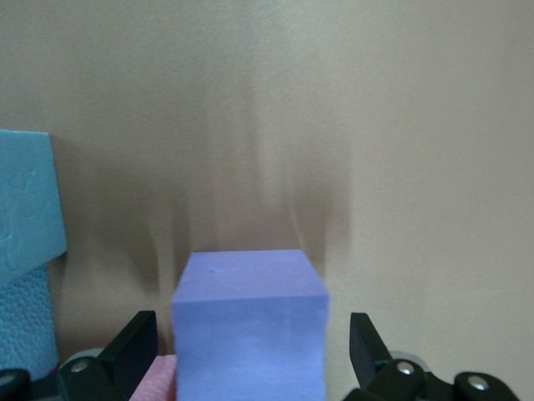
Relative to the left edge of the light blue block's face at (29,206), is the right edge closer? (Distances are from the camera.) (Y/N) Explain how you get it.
Normal (right, down, forward): [1.00, -0.05, 0.00]
Result: N

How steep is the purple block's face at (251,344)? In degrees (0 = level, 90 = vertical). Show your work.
Normal (right, down, forward): [0.12, 0.14, -0.98]
Up: [0.09, 0.14, -0.99]
Result: 2°.

